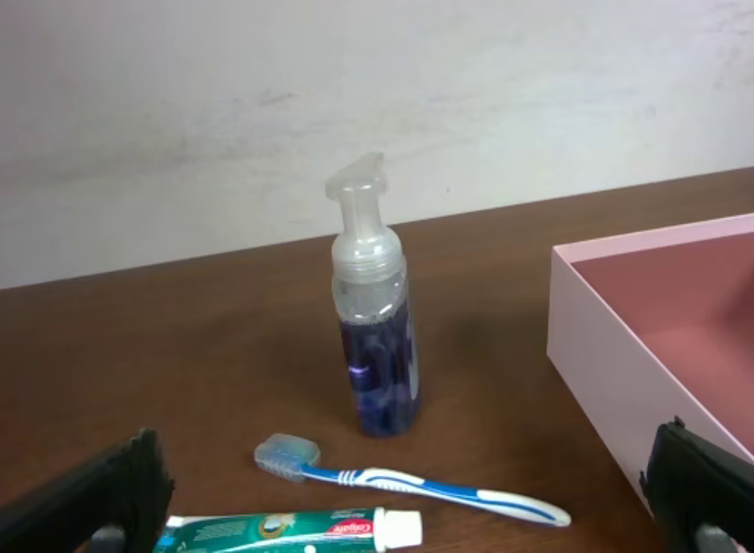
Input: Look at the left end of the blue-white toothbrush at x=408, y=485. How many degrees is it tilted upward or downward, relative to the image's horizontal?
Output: upward by 11°
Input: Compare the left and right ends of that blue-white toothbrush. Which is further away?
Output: the left end
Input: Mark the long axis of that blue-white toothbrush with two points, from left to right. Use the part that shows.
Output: x=254, y=455 and x=569, y=515
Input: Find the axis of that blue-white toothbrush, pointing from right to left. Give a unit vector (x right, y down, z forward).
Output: x=-0.93, y=-0.06, z=0.36
